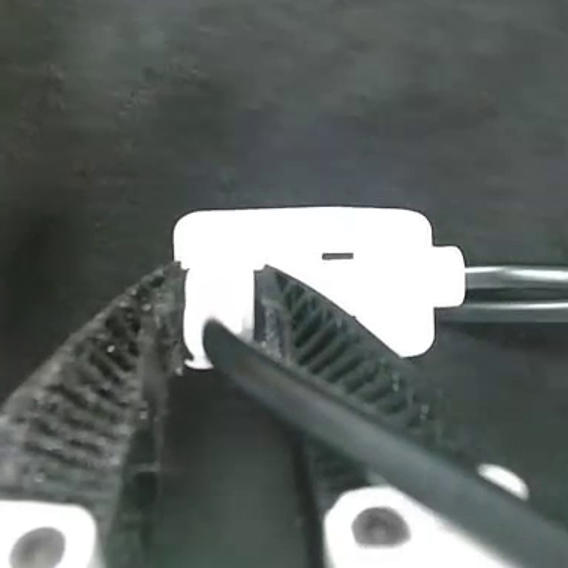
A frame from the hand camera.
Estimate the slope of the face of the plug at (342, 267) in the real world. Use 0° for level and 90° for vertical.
14°
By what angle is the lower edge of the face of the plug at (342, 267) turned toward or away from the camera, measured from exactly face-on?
toward by 7°
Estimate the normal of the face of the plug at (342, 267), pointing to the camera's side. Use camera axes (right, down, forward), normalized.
[0.01, -0.09, -1.00]
